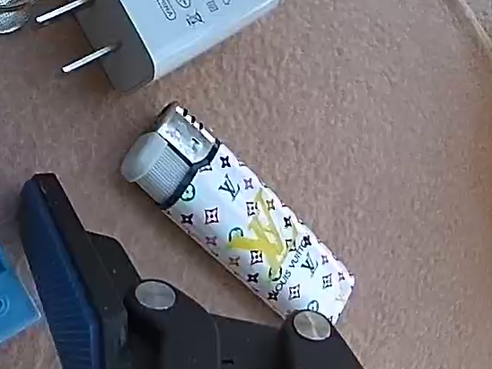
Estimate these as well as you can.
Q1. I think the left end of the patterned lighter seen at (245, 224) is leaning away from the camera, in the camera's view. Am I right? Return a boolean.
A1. false

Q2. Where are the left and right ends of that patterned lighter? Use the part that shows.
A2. (143, 132) and (341, 317)

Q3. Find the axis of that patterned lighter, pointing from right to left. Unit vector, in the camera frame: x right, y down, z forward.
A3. x=-0.68, y=-0.60, z=-0.41

